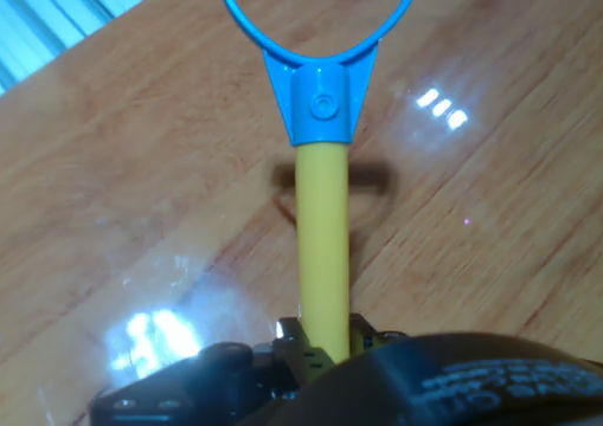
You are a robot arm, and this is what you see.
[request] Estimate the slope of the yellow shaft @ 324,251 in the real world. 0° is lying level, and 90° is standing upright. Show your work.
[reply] Ends: upper 321,143; lower 326,362
Axis, lower to upper (right, down, forward): [-0.02, -1.00, 0.08]
Up: [0.10, -0.35, -0.93]
Result: 16 deg
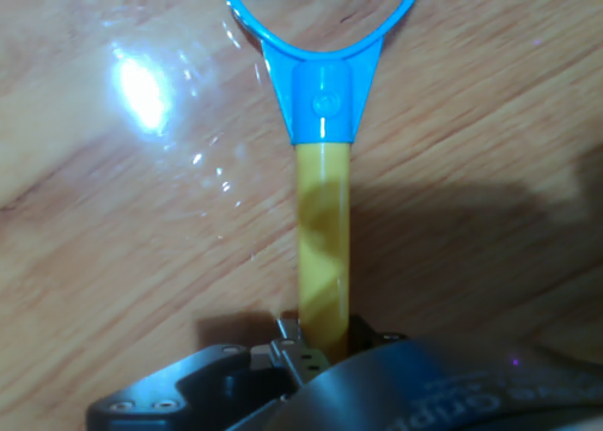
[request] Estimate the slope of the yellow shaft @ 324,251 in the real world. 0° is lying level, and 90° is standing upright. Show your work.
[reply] Ends: upper 324,143; lower 324,362
Axis, lower to upper (right, down, forward): [0.00, -1.00, -0.02]
Up: [0.12, 0.14, -0.98]
Result: 7 deg
